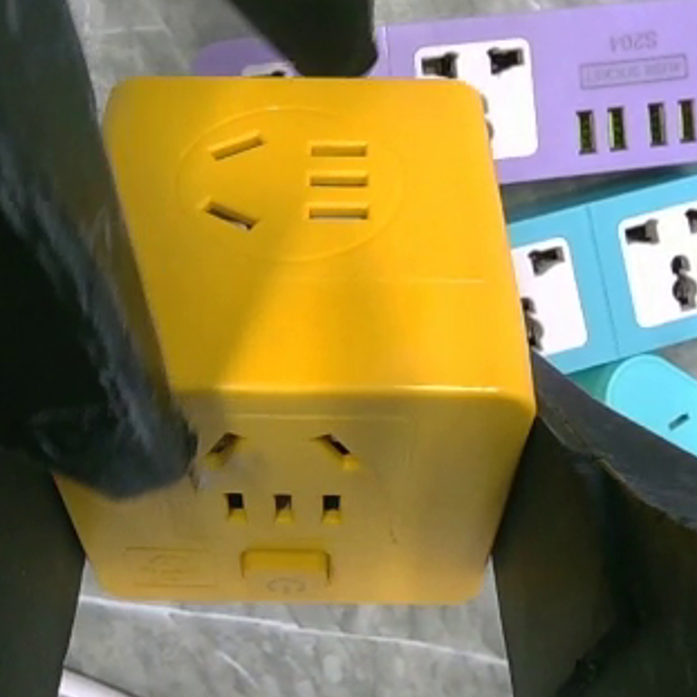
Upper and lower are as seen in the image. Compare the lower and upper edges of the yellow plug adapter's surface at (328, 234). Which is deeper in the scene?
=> Upper.
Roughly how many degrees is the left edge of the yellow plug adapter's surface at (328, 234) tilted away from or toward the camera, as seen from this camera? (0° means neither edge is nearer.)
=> 0 degrees.
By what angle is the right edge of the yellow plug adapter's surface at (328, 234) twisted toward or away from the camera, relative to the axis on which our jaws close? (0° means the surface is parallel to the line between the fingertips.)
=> 0 degrees.
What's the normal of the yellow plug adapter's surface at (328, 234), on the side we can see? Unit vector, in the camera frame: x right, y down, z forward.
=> x=0.02, y=-0.59, z=-0.81
